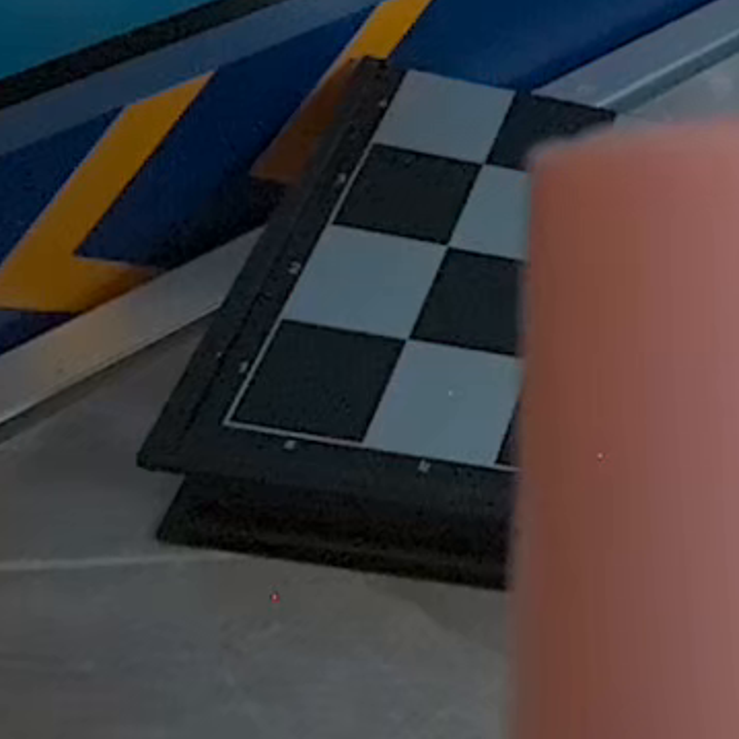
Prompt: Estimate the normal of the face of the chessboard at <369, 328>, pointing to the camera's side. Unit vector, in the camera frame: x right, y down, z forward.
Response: x=-0.07, y=-0.59, z=-0.80

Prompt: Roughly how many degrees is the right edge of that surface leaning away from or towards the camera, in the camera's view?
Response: 5° towards the camera.

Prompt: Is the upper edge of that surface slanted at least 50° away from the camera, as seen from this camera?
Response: No.

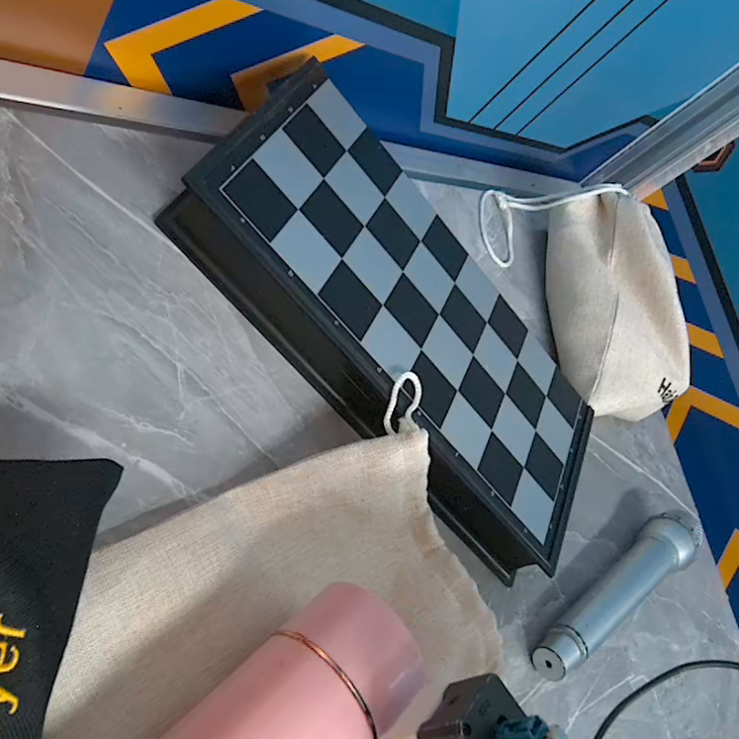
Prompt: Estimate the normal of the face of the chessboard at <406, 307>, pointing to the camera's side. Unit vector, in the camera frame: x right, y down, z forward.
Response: x=0.62, y=-0.39, z=-0.68

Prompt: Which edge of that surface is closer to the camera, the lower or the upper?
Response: The lower edge.

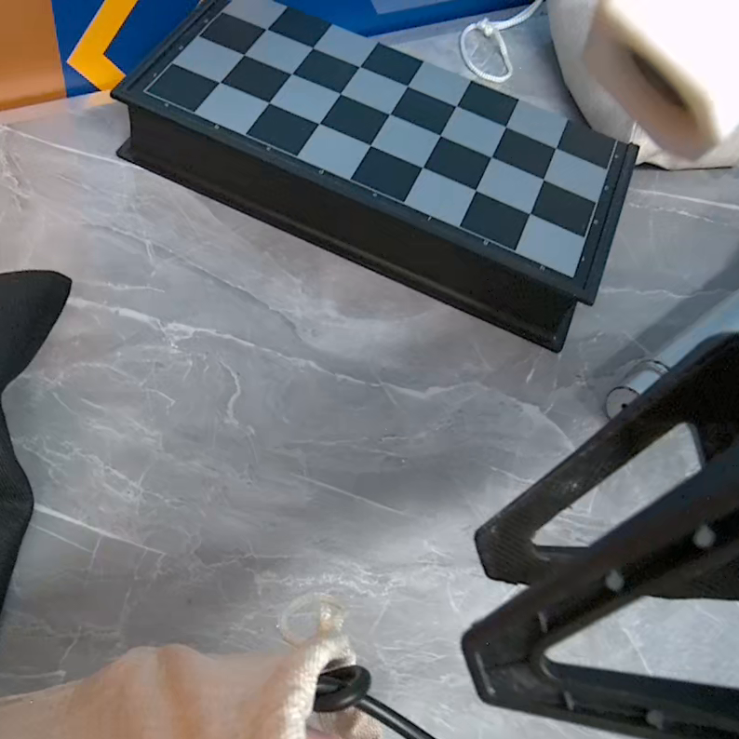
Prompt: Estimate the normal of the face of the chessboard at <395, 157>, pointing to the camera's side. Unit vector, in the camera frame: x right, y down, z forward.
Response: x=0.22, y=-0.65, z=-0.73

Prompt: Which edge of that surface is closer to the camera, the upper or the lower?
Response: The lower edge.

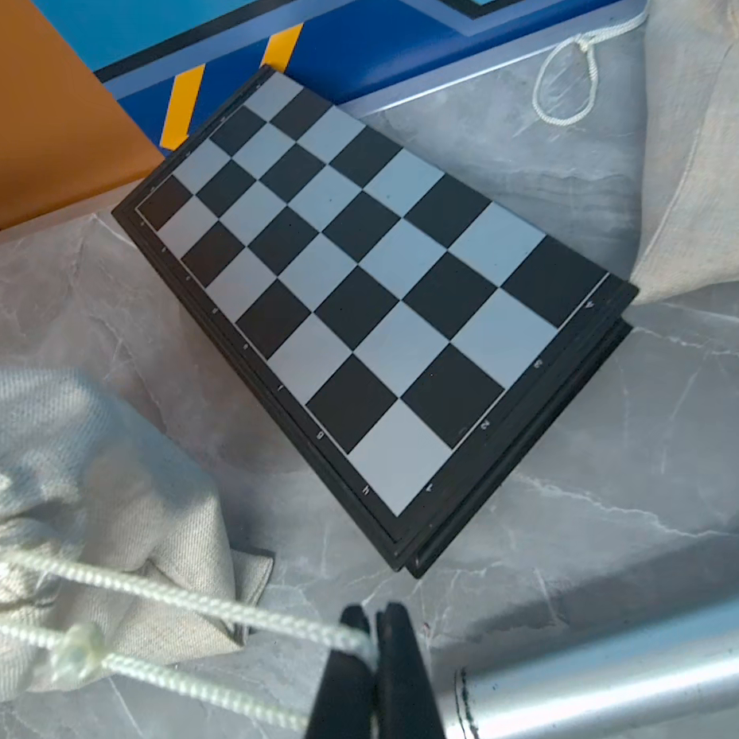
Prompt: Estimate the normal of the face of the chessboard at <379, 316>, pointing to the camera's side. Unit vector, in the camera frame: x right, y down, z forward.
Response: x=-0.33, y=-0.39, z=-0.86

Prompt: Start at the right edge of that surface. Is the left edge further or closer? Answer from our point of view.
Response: Further.

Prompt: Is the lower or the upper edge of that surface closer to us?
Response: The lower edge.

